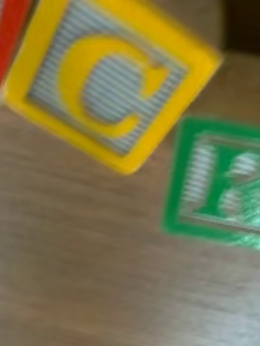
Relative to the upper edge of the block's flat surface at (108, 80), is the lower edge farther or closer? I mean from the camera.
farther
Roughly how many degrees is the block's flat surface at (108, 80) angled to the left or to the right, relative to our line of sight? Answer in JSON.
{"direction": "left", "degrees": 12}
